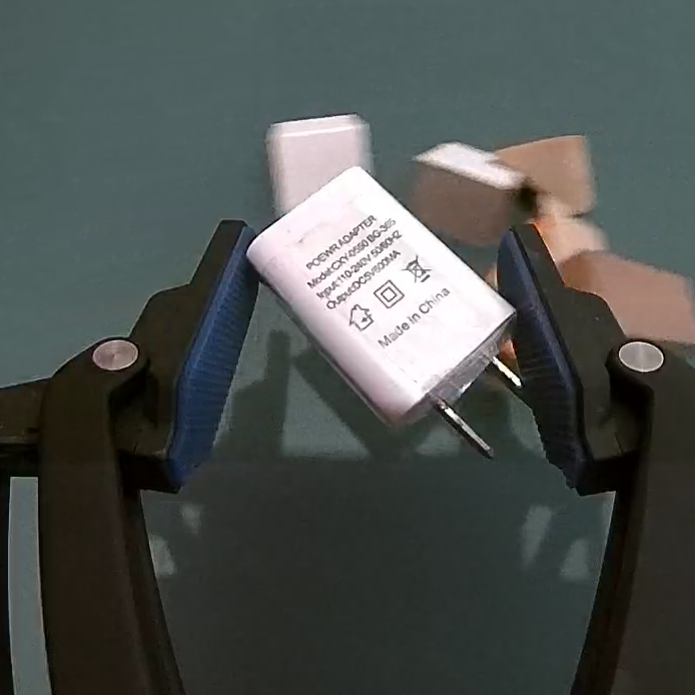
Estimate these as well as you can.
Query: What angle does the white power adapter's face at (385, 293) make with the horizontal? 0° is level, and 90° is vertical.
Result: 2 deg
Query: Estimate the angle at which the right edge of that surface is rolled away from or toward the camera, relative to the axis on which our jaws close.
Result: toward the camera by 1 deg
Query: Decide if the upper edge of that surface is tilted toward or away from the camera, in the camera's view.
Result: away from the camera
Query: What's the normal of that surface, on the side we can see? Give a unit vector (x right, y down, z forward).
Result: (-0.03, -0.30, -0.95)
